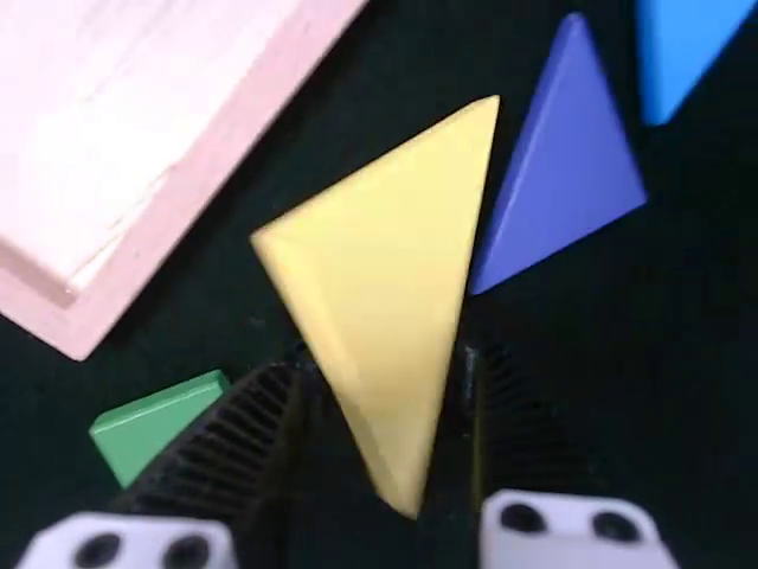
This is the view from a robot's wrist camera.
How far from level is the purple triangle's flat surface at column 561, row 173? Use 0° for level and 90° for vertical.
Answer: 2°.
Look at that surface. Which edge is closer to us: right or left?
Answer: Left.
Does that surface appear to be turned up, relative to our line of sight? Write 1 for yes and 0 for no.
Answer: 0
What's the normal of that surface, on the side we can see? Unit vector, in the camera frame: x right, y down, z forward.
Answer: [0.11, 0.35, -0.93]
